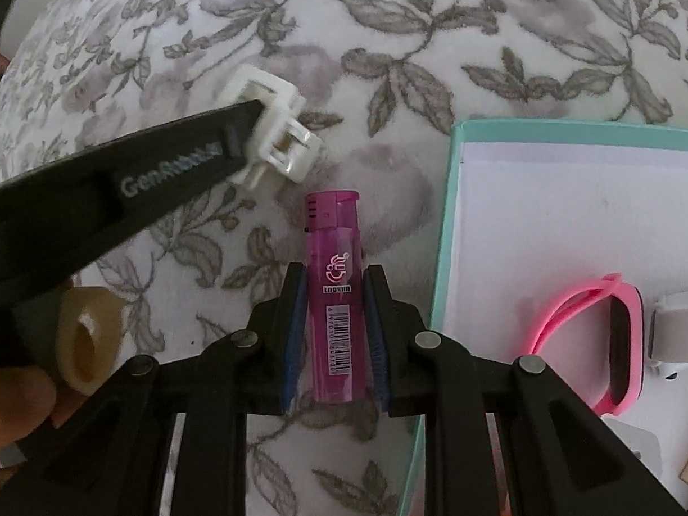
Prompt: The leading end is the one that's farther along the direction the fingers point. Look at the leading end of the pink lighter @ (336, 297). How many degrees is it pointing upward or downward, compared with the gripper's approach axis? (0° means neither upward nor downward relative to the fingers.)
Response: 57 degrees upward

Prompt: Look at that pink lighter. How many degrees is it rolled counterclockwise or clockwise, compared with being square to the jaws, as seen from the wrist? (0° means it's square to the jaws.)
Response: 4 degrees counterclockwise

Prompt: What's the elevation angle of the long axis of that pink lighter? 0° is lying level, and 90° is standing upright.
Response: 3 degrees

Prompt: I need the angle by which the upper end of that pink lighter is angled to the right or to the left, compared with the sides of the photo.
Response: 3 degrees to the left

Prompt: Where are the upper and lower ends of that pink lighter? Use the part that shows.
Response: (330, 190) and (342, 402)

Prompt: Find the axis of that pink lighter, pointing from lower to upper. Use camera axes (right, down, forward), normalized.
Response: (-0.06, -0.99, 0.09)

